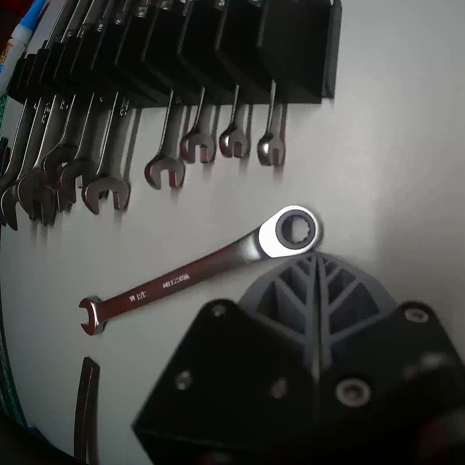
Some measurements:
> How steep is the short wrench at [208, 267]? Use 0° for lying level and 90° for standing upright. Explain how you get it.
Ends: left [79, 320]; right [317, 218]
Axis, right to left (right, down, forward): [-0.81, 0.37, 0.45]
Up: [-0.49, 0.01, -0.87]
Result: 1 deg
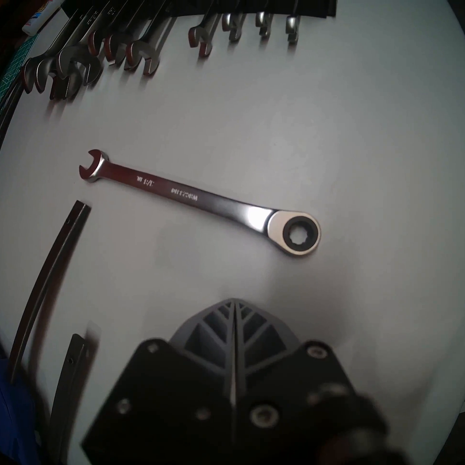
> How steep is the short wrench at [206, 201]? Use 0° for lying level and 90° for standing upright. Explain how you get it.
Ends: right [319, 240]; left [80, 161]
Axis, left to right (right, down, forward): [0.91, 0.33, -0.25]
Up: [-0.22, -0.11, -0.97]
Result: 0 deg
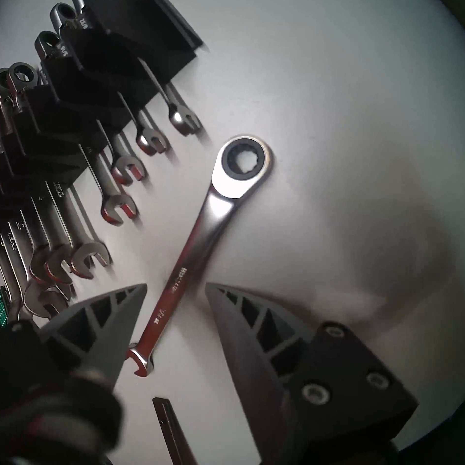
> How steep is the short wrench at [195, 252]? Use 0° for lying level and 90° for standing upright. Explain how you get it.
Ends: upper [256, 137]; lower [130, 371]
Axis, lower to upper (right, down, forward): [0.47, -0.83, -0.30]
Up: [-0.29, 0.19, -0.94]
Result: 1 deg
